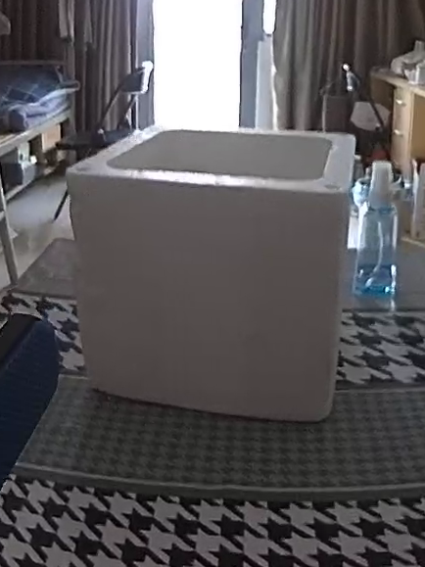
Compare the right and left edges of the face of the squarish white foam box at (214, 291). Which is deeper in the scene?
Left.
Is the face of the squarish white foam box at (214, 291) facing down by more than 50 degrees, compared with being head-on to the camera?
No.
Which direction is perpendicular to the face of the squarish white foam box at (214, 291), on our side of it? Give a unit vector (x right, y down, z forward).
[-0.24, 0.41, -0.88]
